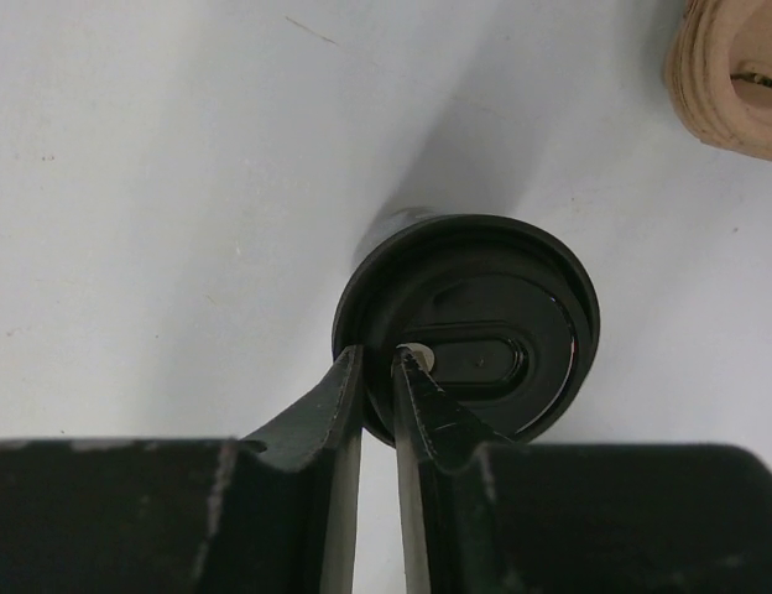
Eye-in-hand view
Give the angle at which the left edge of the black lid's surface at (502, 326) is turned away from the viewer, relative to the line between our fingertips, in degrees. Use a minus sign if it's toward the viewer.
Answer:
-4
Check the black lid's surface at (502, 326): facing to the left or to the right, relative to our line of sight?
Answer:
right
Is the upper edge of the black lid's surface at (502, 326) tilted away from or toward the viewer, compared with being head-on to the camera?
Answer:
toward
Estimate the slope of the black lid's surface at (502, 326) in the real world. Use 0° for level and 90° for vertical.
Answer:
2°
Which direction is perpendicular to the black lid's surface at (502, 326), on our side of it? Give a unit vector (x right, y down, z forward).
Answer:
[0.08, 0.35, -0.93]
